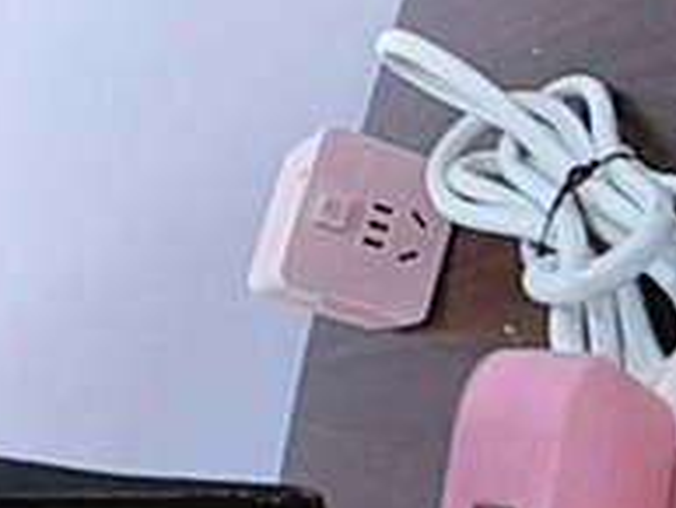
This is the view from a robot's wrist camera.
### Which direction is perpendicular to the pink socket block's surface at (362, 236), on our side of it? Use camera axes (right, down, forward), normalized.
x=0.25, y=-0.02, z=-0.97

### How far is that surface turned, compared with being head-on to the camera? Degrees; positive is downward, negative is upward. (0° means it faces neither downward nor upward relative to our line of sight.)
-2

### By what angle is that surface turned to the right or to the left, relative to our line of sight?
To the right by 16°

